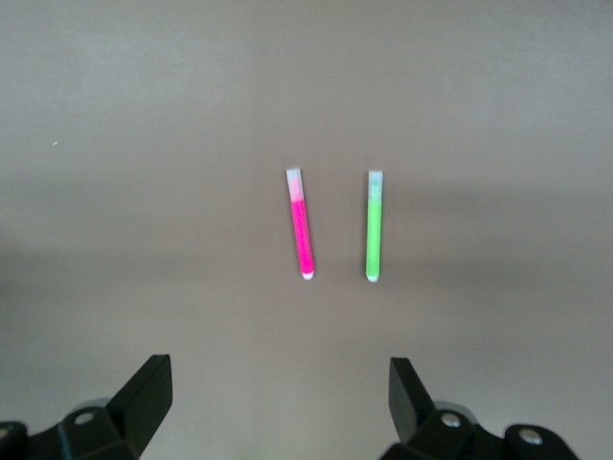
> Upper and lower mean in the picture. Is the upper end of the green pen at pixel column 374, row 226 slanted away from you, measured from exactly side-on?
No.
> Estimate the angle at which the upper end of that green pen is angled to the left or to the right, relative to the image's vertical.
1 degree right.
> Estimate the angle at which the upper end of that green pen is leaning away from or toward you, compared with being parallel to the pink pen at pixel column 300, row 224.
2 degrees away.
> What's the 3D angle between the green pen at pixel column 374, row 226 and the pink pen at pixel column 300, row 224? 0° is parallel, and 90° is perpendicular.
6 degrees.
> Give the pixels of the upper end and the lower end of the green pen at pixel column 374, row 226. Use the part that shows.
column 375, row 171 and column 373, row 282
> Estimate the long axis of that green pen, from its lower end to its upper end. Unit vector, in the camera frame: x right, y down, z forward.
x=-0.03, y=-0.96, z=-0.27
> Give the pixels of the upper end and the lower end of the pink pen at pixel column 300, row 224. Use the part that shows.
column 293, row 168 and column 308, row 279
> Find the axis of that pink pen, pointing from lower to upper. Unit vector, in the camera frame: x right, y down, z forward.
x=-0.13, y=-0.95, z=-0.28
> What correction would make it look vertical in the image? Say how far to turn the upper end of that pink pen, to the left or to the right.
Turn it 8 degrees right.
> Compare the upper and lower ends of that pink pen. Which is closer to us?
Upper.
